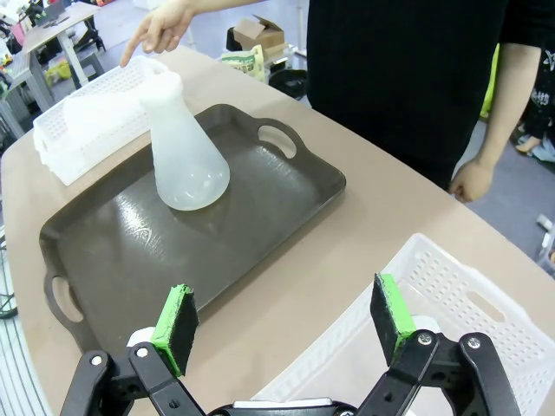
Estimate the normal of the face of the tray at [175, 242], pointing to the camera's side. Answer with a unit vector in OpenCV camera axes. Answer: [-0.07, -0.60, -0.80]
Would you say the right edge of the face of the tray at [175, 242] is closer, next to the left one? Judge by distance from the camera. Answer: yes
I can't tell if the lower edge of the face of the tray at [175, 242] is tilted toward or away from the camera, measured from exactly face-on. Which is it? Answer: toward
